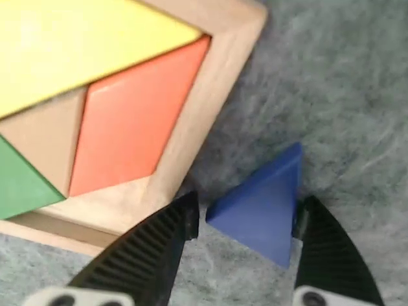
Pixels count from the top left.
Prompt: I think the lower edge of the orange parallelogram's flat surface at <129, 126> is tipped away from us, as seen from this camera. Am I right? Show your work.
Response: Normal (right, down, forward): [-0.06, 0.65, -0.76]
Result: Yes

